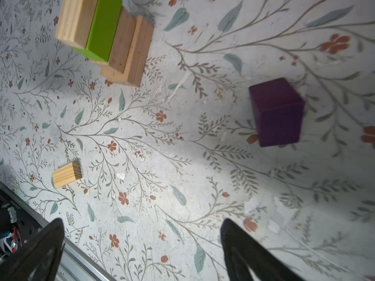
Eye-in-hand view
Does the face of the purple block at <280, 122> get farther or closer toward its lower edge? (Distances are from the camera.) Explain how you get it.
Normal (right, down, forward): (-0.03, 0.70, -0.72)
Result: farther
